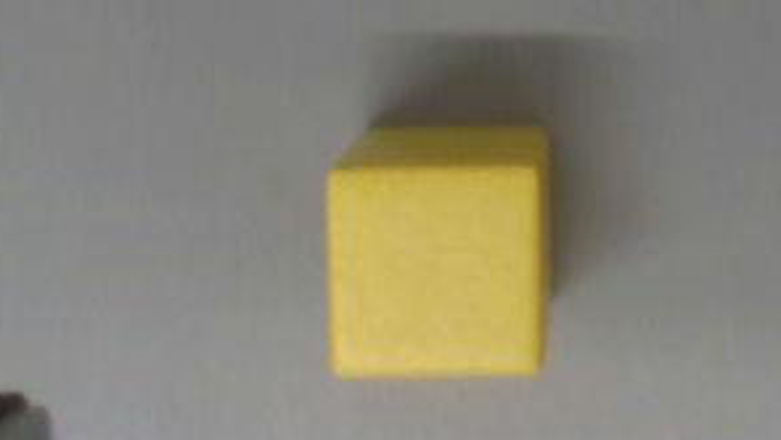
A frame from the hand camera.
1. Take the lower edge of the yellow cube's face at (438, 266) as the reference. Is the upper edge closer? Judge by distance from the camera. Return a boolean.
true
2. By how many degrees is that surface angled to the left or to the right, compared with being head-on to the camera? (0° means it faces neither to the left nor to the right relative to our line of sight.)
3 degrees to the left
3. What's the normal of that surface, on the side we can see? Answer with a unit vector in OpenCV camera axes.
[-0.09, 0.24, -0.97]
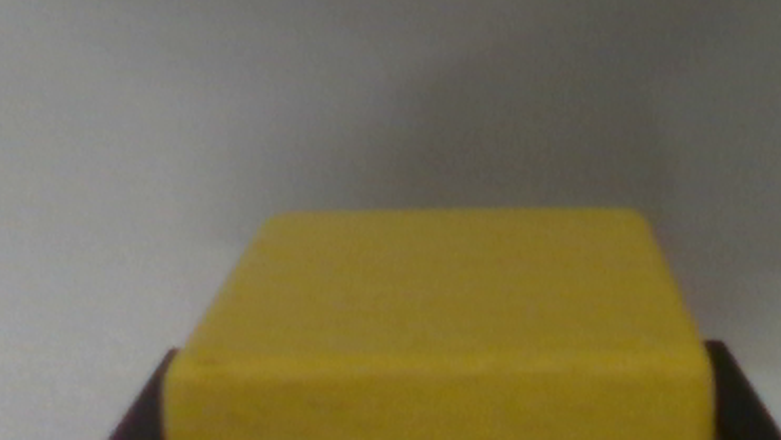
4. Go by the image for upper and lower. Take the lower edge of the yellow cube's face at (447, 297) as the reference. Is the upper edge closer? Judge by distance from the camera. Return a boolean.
false
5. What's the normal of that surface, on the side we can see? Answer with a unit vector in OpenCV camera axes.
[-0.02, -0.96, -0.29]
